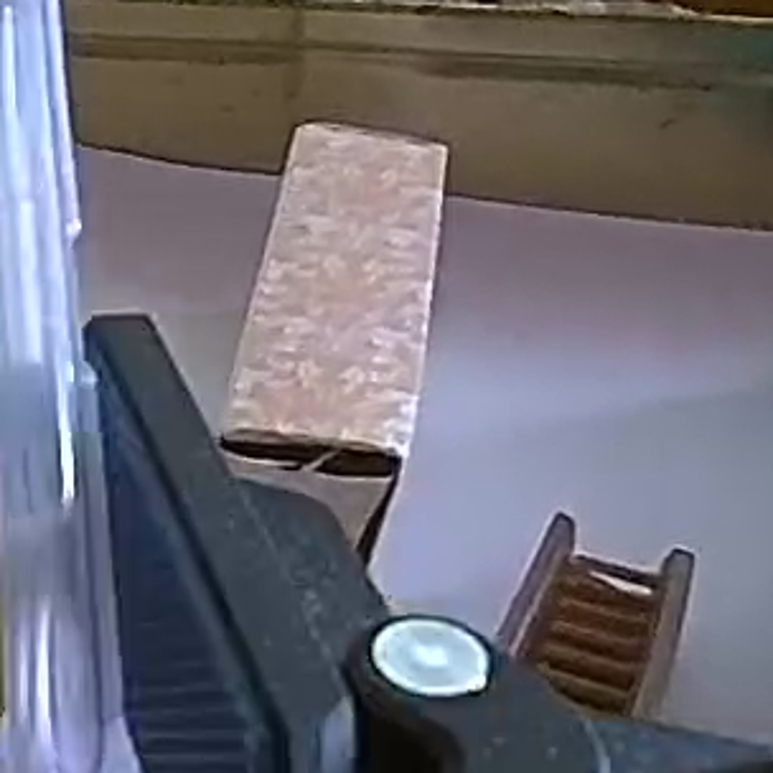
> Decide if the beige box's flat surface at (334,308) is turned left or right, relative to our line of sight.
right
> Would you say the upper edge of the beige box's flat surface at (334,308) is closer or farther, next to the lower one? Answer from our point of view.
farther
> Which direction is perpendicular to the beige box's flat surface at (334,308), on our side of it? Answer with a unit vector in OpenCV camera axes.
x=0.15, y=-0.75, z=-0.64
